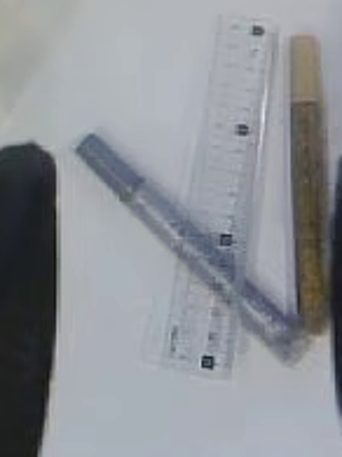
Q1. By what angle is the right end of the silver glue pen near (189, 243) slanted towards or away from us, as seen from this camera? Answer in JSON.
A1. {"direction": "towards", "degrees": 6}

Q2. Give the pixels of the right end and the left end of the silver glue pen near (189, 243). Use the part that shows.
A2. (301, 353) and (83, 141)

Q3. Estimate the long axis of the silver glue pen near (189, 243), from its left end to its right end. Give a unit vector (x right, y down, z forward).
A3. [0.73, 0.68, -0.12]

